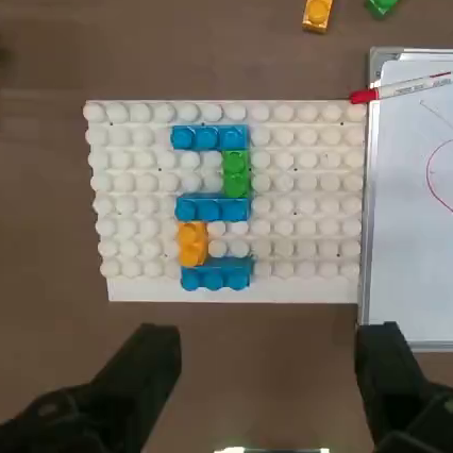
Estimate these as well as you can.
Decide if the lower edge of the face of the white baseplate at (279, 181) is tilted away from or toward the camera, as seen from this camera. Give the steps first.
Normal (right, down, forward): x=-0.17, y=0.27, z=-0.95
Result: away
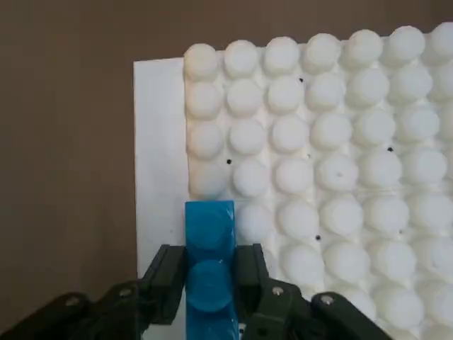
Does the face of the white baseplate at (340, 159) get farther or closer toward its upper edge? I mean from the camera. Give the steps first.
Normal (right, down, forward): x=-0.06, y=-0.13, z=-0.99
Result: farther
